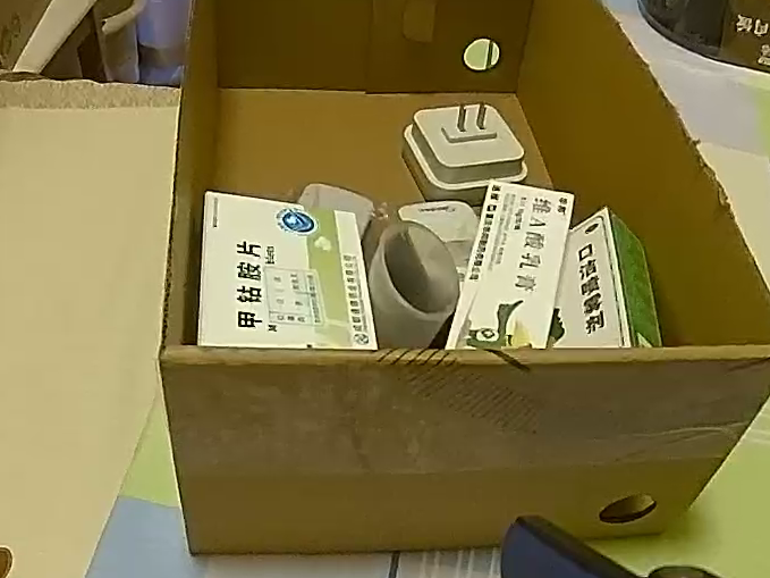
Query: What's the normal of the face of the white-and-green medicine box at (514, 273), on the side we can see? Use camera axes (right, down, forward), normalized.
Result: x=-0.08, y=-0.55, z=-0.84
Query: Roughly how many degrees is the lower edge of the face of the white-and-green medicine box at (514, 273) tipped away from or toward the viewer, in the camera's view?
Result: toward by 34°
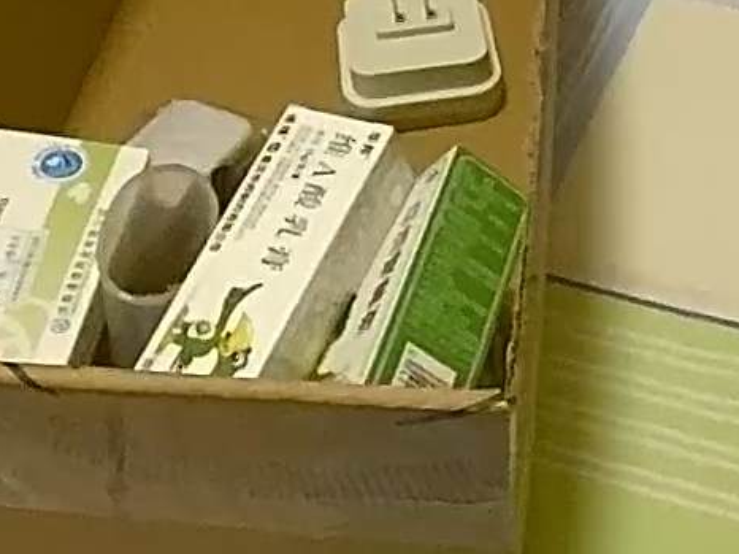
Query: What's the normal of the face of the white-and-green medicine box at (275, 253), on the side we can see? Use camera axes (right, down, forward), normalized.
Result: x=-0.31, y=-0.50, z=-0.81
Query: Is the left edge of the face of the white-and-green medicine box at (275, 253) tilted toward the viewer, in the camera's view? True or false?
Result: false
